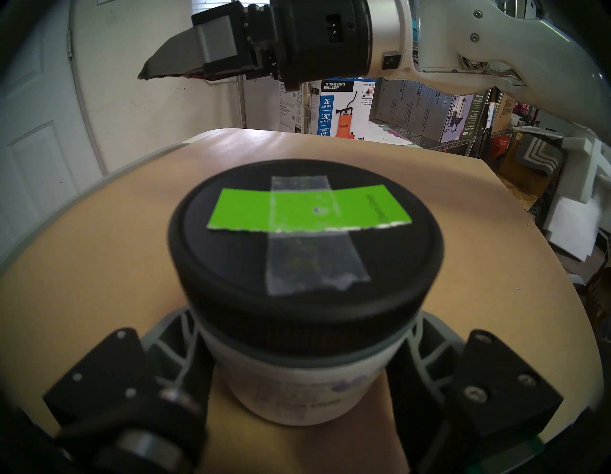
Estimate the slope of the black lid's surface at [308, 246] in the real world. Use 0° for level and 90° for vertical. 3 deg.
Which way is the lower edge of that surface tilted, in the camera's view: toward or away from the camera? Toward.
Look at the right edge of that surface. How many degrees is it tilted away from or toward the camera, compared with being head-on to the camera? 5 deg away.
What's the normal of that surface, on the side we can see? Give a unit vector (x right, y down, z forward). x=0.05, y=-0.73, z=-0.68
